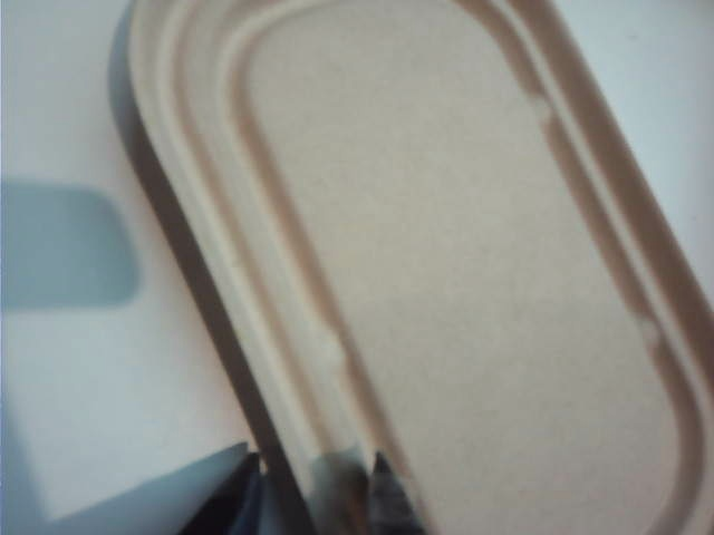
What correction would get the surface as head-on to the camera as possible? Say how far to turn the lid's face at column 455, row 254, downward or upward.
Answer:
turn it 14 degrees down
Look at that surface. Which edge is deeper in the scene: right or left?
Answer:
right
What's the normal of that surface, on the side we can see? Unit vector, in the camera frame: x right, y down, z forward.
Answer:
[0.34, -0.19, -0.92]
